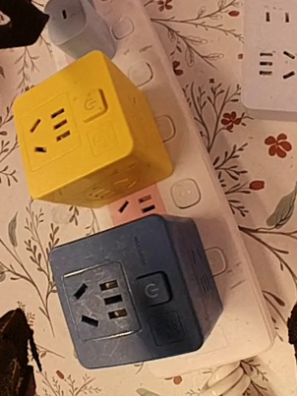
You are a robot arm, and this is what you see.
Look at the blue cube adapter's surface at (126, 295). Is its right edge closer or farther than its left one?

closer

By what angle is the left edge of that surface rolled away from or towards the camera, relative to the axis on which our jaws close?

17 degrees away from the camera

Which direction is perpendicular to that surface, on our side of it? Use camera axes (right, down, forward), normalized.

[-0.33, -0.10, -0.94]

